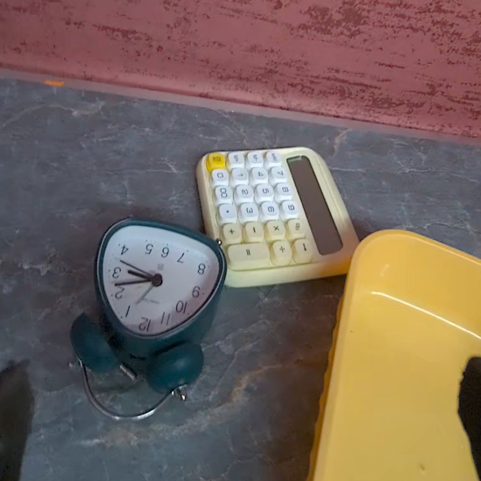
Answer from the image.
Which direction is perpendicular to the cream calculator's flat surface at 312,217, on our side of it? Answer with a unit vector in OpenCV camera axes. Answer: [0.21, -0.57, -0.80]
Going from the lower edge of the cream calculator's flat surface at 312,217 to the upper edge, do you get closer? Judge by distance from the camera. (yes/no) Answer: No
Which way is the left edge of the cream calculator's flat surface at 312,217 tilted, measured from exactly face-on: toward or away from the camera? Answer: Toward the camera
